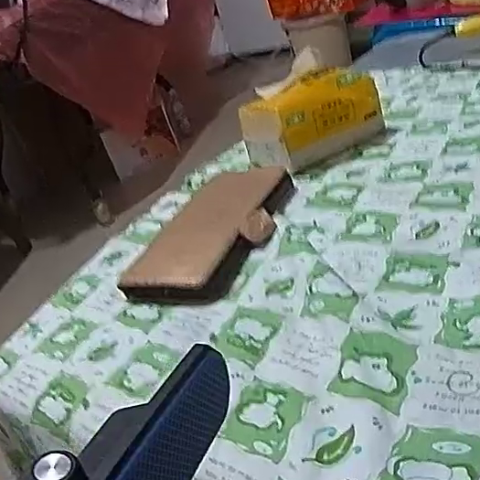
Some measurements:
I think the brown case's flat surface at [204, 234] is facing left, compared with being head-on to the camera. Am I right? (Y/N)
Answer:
Y
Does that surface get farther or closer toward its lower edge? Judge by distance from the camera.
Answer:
closer
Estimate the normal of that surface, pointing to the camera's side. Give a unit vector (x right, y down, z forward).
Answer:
[-0.32, -0.82, -0.47]
